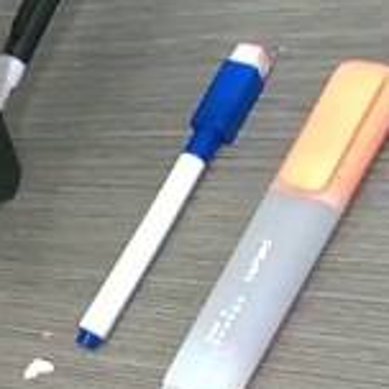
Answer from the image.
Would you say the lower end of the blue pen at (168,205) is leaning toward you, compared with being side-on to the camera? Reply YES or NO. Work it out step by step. Ends: lower (86,348); upper (259,46)
Axis, upper to lower (right, down, forward): x=-0.46, y=0.84, z=-0.28
Result: YES
